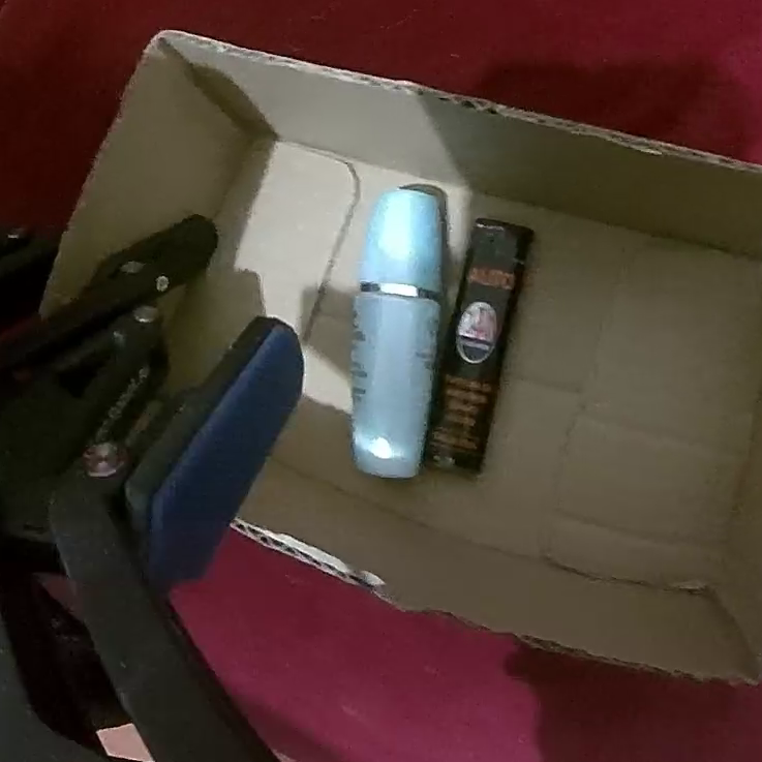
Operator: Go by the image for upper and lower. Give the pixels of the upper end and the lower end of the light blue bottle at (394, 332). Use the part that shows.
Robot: (407, 187) and (386, 477)
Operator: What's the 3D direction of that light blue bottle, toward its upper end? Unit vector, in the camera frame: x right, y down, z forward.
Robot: x=0.08, y=-1.00, z=-0.02
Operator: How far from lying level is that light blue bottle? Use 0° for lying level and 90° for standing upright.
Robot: 1 degree
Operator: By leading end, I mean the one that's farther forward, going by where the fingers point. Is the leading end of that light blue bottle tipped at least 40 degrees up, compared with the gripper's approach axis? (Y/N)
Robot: Y
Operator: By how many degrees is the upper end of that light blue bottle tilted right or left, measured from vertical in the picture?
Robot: 4 degrees right
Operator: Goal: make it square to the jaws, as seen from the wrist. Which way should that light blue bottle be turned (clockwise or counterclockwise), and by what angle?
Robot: Turn it 2 degrees counterclockwise
